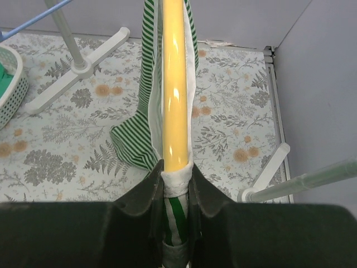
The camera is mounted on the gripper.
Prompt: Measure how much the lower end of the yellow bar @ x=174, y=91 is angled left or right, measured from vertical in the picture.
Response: Right by 1 deg

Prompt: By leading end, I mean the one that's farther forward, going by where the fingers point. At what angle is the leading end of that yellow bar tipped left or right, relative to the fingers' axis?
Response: Left by 2 deg

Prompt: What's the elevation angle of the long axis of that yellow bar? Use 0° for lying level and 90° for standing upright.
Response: 12 deg

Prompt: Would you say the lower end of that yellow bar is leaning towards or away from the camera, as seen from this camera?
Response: Towards

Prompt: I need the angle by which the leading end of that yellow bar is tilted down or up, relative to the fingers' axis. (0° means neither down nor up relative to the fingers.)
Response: Up by 33 deg

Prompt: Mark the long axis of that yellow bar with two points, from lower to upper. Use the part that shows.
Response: x=176, y=171 and x=172, y=0

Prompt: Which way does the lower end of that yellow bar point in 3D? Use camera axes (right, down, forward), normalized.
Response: (0.03, 0.99, -0.13)

